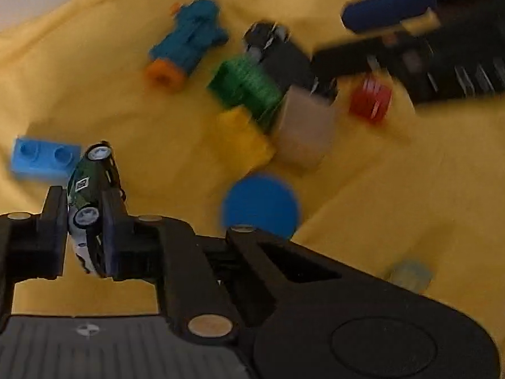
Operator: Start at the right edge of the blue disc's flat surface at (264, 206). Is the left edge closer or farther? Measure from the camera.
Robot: closer
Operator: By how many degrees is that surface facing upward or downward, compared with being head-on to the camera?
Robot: up by 18°
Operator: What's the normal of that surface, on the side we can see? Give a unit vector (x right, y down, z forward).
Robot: (0.31, -0.33, -0.89)
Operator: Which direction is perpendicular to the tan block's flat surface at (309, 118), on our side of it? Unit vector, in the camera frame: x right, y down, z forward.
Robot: (0.32, -0.34, -0.89)
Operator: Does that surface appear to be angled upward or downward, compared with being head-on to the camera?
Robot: up
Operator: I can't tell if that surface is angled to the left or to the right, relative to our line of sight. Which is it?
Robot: right
